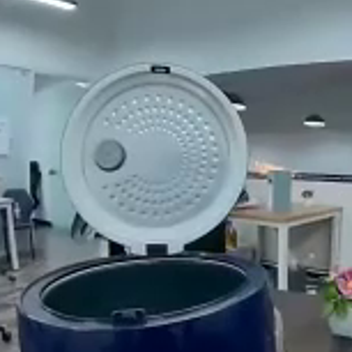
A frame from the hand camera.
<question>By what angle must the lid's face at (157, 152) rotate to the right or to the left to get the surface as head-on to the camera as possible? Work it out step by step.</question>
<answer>Normal (right, down, forward): x=-0.04, y=-0.04, z=-1.00
Result: turn it 5° right</answer>
